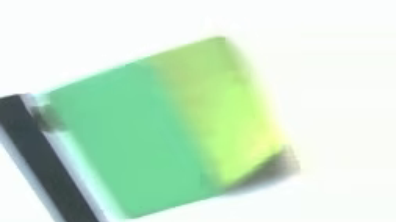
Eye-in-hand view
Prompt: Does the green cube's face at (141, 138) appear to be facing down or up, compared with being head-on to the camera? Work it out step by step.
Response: Normal (right, down, forward): (-0.49, 0.28, -0.82)
Result: Down

